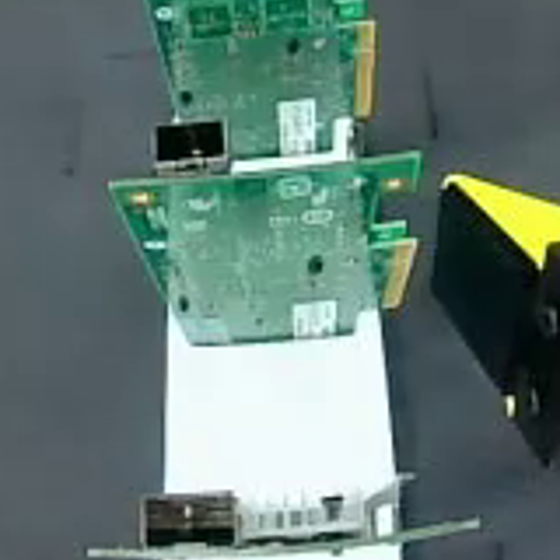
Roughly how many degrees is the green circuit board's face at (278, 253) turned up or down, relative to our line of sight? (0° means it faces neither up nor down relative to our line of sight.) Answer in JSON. {"direction": "down", "degrees": 66}
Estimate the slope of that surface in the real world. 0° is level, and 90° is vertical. 89 degrees
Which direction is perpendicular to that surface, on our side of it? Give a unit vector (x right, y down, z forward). (0.07, 0.93, -0.37)
